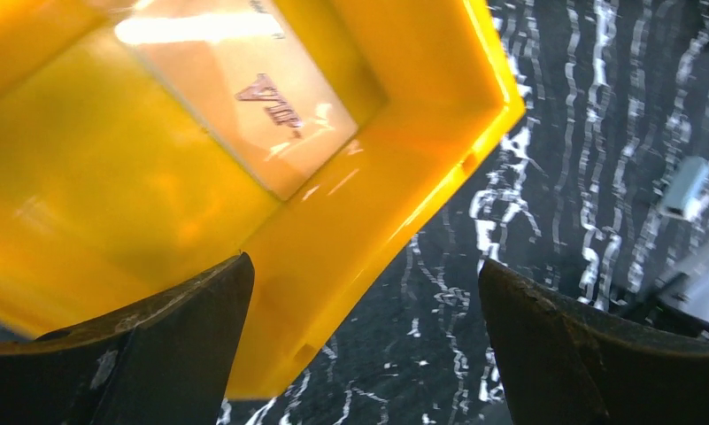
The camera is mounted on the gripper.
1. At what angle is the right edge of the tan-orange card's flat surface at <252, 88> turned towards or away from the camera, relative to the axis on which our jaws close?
32 degrees away
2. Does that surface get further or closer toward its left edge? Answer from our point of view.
closer
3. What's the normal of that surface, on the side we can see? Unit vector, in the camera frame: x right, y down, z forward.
[0.50, 0.29, -0.82]
